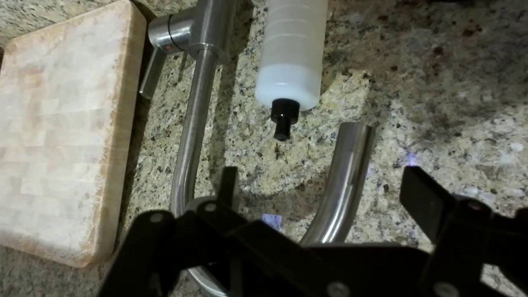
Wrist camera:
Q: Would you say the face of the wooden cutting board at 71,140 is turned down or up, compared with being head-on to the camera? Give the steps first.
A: Normal (right, down, forward): (-0.47, -0.18, -0.87)
Result: up
